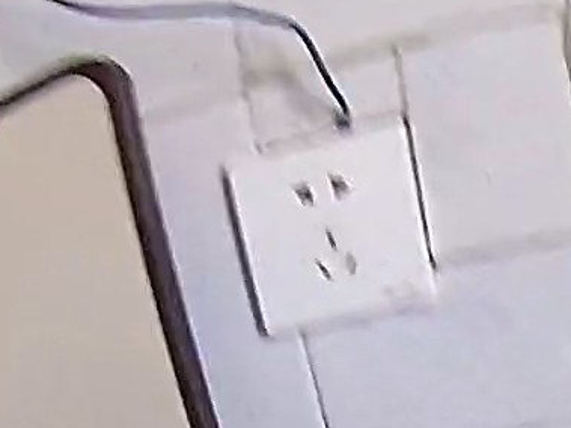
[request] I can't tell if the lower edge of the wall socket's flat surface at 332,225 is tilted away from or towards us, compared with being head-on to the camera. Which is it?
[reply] Away.
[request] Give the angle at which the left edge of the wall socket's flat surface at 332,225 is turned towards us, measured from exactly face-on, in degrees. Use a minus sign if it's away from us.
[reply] -16
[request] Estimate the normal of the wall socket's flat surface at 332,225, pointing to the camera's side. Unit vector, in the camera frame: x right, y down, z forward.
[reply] x=-0.30, y=0.20, z=-0.93
